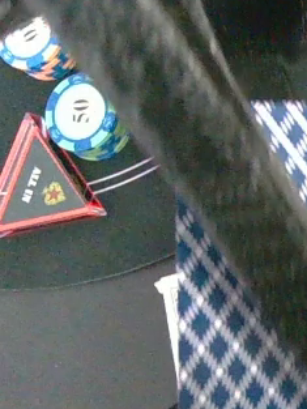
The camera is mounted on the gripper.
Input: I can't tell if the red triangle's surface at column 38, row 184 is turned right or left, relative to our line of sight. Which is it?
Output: left
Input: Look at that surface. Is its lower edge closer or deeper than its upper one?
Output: closer
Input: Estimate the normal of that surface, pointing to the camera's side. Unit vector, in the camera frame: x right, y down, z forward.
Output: [-0.61, -0.09, -0.79]
